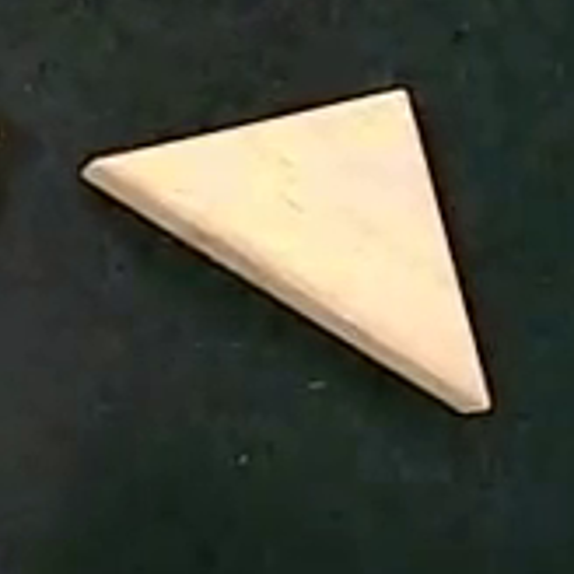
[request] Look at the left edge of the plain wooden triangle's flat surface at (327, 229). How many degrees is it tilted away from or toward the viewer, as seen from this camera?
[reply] 17 deg toward the viewer
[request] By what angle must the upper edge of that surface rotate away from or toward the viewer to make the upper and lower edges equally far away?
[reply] Turn it 5 deg toward the viewer
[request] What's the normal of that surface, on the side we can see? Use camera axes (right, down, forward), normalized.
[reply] [0.27, -0.05, -0.96]
